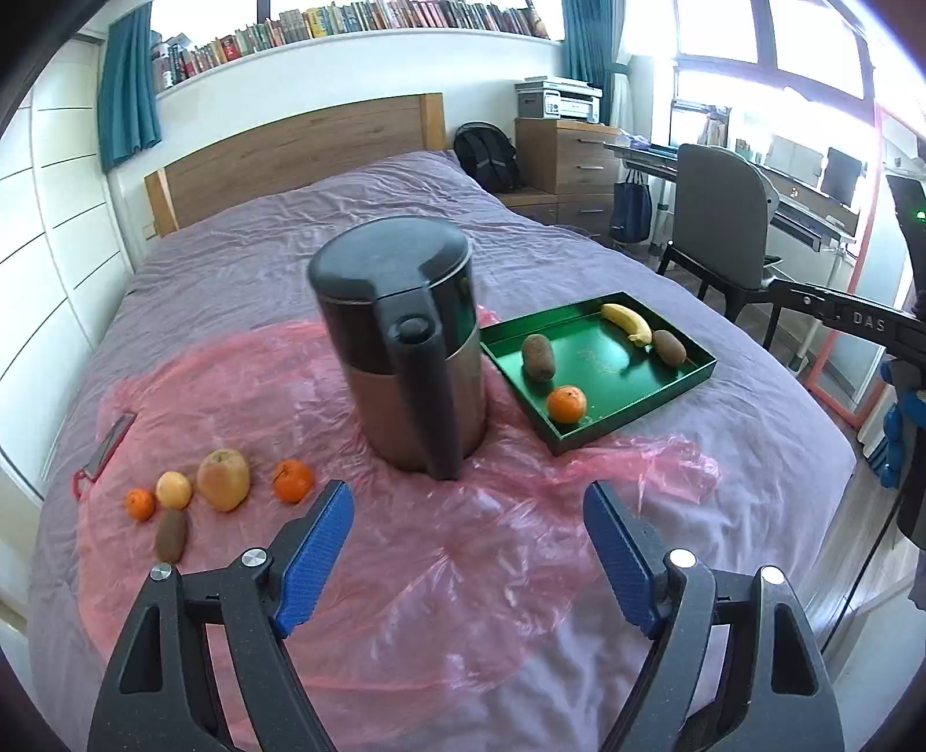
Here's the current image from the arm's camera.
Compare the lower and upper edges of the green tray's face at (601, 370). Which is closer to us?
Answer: the lower edge
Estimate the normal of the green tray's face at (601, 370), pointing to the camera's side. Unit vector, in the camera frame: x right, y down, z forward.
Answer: (-0.05, -0.75, -0.66)
